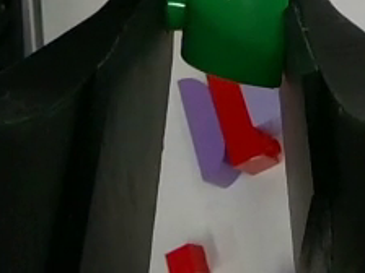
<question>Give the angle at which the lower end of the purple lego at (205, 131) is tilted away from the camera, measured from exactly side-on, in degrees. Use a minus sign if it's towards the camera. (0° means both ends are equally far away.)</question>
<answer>-18</answer>
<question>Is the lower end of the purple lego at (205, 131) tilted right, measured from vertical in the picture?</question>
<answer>Yes</answer>
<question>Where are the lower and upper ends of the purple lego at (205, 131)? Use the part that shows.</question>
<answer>(220, 189) and (190, 76)</answer>
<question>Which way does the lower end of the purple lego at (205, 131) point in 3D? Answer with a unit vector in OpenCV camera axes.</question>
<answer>[0.25, 0.92, -0.30]</answer>
